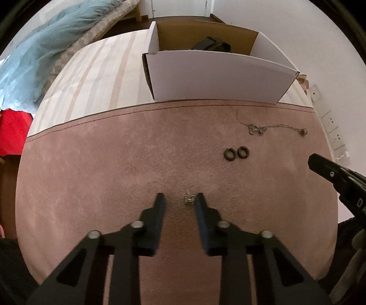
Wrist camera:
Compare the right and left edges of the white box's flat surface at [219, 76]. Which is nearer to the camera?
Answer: The left edge
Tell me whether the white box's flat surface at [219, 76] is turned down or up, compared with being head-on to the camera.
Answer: Down
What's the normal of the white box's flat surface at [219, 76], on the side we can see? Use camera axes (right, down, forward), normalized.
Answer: [0.08, 0.94, -0.34]
